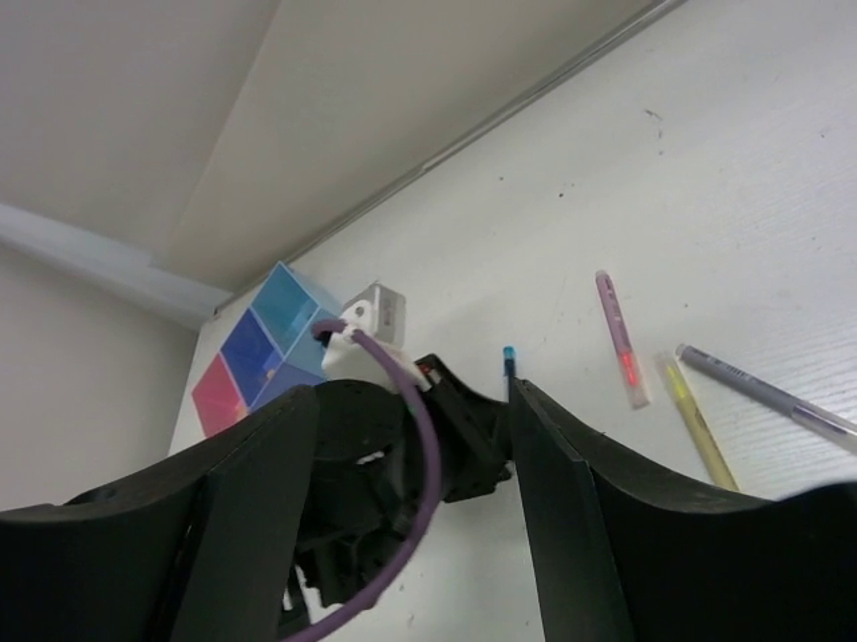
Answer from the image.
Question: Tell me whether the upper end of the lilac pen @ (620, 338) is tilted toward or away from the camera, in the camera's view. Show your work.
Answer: Ends: upper (600, 270); lower (641, 407)
Axis, lower to upper (right, down, forward): (-0.06, -0.83, 0.55)
Result: Away from the camera.

